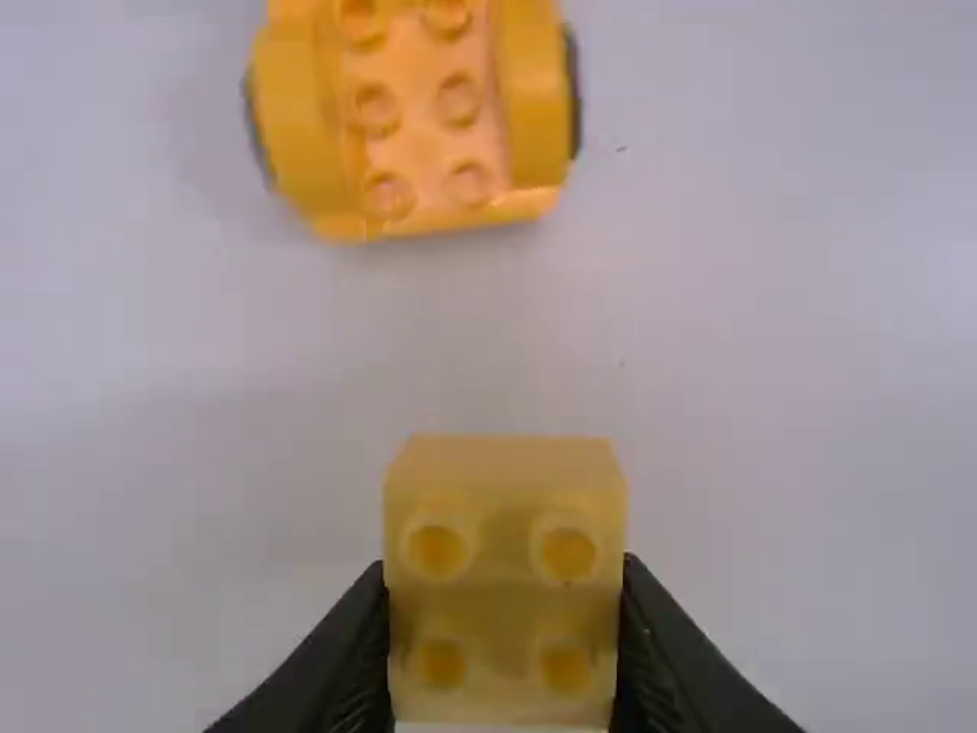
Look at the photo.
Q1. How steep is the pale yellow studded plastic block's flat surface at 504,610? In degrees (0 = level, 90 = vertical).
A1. 5 degrees

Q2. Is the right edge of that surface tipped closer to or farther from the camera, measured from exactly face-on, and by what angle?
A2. 1 degree closer to the camera

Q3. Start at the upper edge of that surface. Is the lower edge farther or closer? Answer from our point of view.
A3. farther

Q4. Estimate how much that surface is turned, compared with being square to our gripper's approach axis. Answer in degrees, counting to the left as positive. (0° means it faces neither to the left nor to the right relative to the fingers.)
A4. 1

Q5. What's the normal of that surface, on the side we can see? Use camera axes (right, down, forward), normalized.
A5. [-0.04, 0.10, -0.99]

